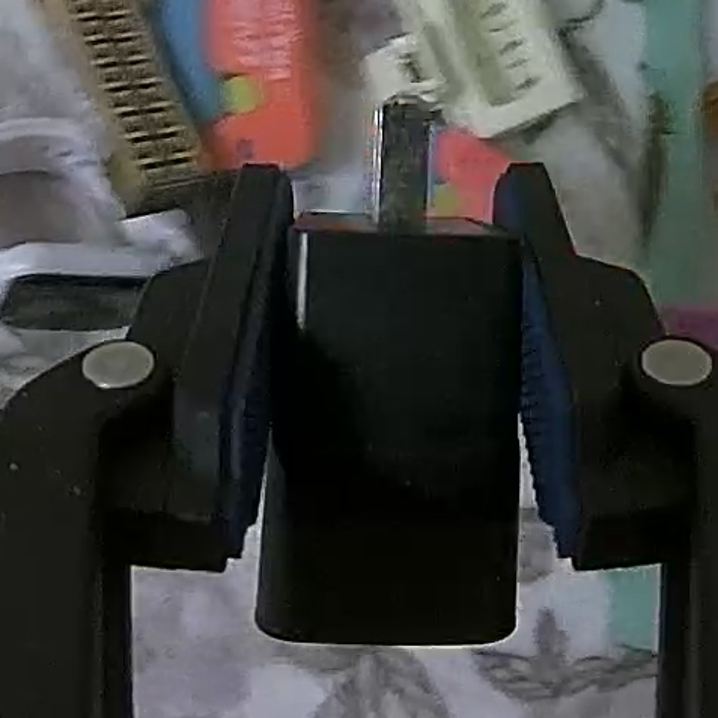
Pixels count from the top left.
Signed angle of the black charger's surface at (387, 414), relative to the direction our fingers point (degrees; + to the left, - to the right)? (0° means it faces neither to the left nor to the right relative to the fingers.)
2
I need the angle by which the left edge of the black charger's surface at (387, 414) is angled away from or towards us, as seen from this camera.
Away by 1°.
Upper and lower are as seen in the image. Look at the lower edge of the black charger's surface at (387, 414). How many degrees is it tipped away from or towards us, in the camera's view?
Away by 5°.
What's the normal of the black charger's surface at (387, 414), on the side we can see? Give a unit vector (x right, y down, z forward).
(-0.04, 0.02, -1.00)
